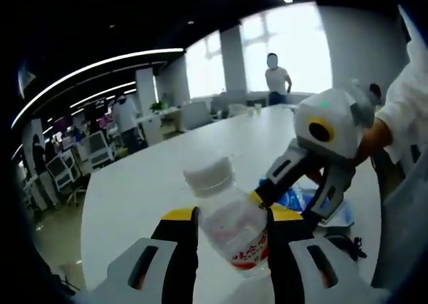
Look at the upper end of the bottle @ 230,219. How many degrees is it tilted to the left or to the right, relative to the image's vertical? 25 deg left
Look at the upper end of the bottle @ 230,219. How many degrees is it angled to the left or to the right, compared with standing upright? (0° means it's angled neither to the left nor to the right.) 15 deg left
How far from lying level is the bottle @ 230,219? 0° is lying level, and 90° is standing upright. 61 deg
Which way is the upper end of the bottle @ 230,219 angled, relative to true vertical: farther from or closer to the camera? Farther
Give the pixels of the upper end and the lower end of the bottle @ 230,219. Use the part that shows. 204,158 and 259,276
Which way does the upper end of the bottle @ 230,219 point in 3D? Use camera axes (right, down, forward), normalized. x=-0.37, y=-0.93, z=0.03
